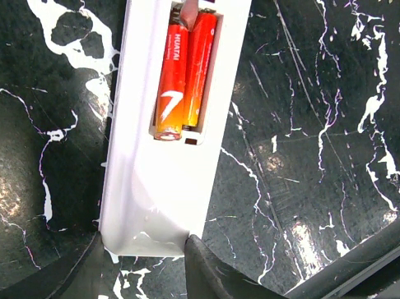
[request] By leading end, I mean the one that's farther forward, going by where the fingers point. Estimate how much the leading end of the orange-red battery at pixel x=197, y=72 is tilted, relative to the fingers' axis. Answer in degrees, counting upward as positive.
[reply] 54
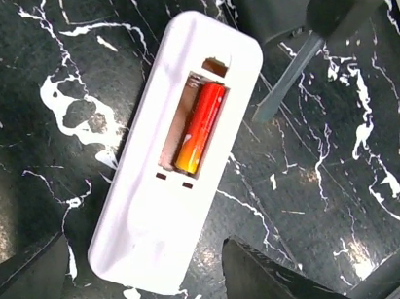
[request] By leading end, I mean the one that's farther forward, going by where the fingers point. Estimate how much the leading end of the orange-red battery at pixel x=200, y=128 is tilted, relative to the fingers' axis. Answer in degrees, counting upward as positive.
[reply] 44
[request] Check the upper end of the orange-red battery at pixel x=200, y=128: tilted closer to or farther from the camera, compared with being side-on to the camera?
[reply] farther from the camera
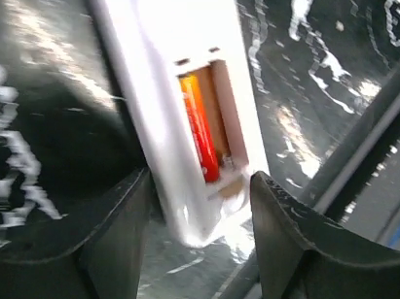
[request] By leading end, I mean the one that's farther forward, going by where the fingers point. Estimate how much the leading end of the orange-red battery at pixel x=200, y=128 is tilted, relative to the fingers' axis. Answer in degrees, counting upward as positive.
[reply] 64
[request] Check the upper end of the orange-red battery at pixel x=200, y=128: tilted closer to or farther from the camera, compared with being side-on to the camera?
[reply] closer to the camera
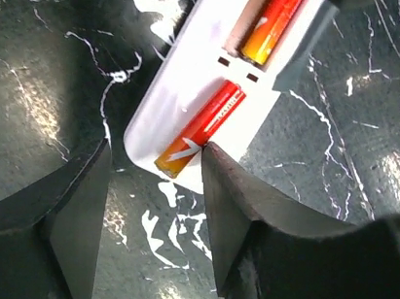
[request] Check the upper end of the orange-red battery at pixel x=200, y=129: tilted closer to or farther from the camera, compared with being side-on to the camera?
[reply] closer to the camera
